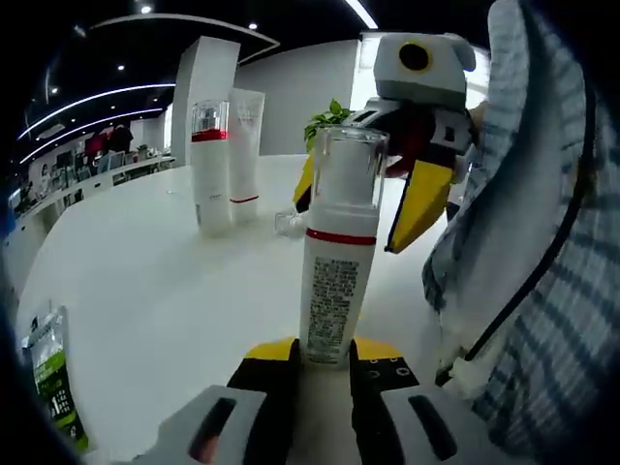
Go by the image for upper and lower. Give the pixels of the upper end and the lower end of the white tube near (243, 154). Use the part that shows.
(248, 88) and (245, 221)

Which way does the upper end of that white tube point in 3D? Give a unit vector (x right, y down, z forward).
[0.06, -0.91, -0.40]

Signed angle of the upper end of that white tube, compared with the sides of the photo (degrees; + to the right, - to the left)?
1

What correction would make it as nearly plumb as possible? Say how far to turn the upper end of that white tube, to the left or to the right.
0°

